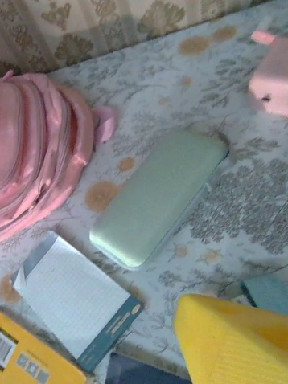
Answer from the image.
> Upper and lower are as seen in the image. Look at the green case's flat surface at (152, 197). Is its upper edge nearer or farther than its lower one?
farther
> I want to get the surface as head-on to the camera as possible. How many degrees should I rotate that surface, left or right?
turn it right by 8°
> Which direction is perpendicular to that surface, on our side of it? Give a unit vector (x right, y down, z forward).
x=-0.15, y=-0.39, z=-0.91
